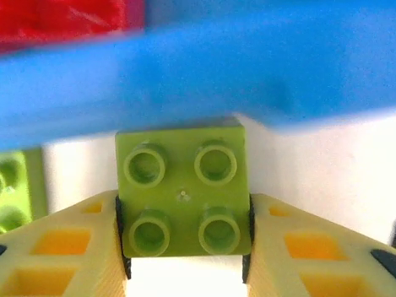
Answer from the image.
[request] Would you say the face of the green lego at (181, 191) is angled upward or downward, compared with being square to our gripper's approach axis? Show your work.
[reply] Normal (right, down, forward): x=0.01, y=0.18, z=-0.98
Fingers: x=-0.03, y=-0.59, z=0.81
Result: up
